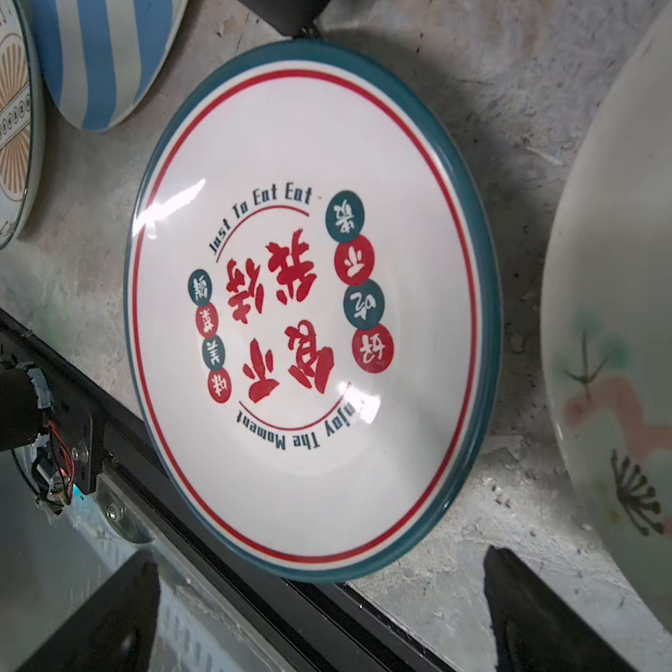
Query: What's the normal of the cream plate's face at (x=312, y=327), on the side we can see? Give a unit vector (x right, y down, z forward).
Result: (-0.57, 0.09, -0.82)
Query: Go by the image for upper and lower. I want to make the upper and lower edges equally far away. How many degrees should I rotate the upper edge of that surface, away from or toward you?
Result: Turn it 5° away from me
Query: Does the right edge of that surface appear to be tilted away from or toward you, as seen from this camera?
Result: Toward
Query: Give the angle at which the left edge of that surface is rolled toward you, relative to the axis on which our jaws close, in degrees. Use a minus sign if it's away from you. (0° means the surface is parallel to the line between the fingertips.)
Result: -37
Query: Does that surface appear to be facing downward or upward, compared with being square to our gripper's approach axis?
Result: Up
